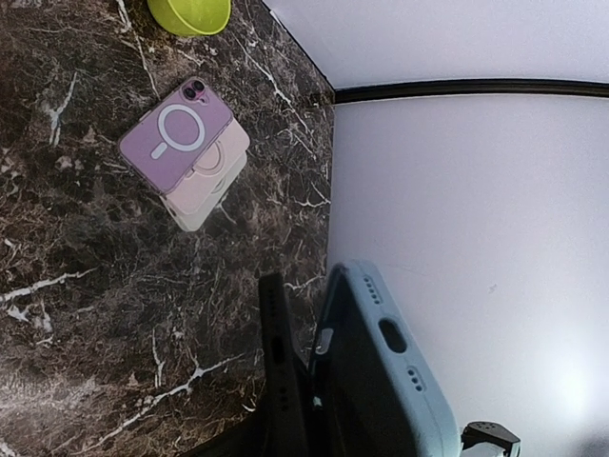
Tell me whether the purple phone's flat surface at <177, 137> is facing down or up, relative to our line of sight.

up

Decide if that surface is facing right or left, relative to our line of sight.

right

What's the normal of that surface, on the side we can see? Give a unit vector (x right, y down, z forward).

(0.74, -0.20, -0.64)

